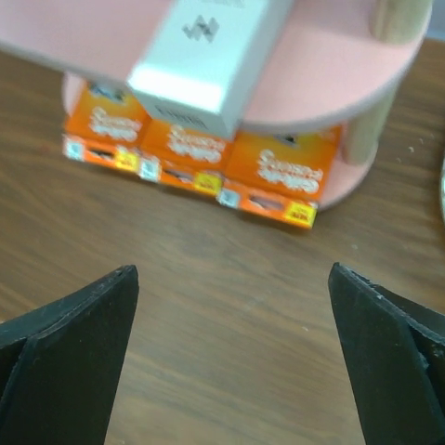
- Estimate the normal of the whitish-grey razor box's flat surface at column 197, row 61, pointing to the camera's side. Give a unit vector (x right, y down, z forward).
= (-0.21, -0.27, -0.94)
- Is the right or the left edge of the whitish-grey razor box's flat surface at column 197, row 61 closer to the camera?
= Right
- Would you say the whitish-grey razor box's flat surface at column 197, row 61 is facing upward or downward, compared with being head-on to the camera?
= Up
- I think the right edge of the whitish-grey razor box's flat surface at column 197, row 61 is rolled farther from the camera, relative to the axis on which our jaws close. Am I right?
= No
